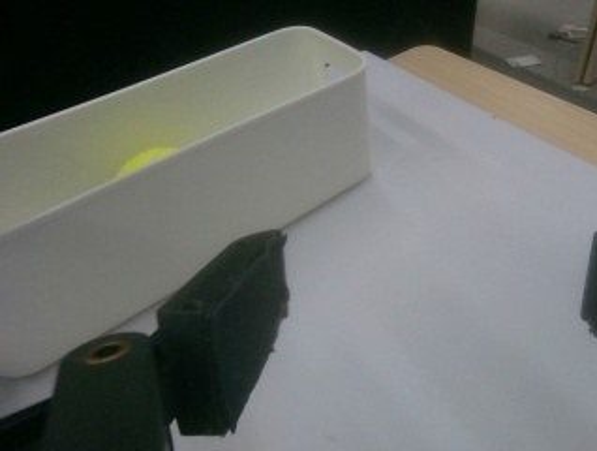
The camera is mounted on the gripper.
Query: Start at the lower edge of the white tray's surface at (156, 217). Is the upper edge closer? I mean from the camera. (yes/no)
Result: yes
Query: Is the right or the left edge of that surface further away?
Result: right
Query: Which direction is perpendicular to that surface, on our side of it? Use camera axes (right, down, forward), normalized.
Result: [0.50, 0.57, -0.65]
